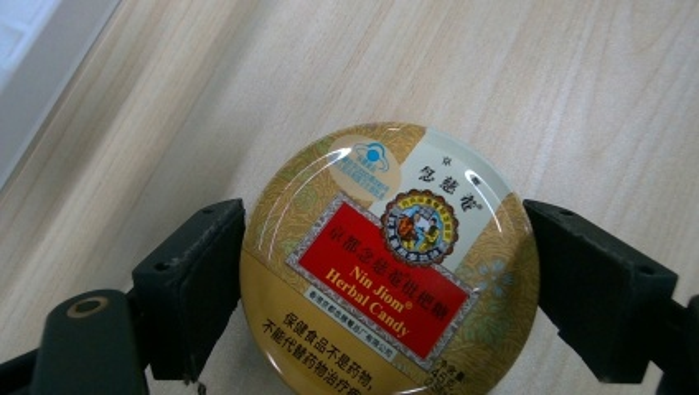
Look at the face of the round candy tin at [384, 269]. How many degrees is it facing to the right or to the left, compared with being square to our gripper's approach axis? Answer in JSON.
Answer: {"direction": "right", "degrees": 1}
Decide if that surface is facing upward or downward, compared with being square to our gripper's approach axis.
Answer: up
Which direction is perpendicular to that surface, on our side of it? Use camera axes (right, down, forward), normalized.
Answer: [0.02, -0.14, -0.99]
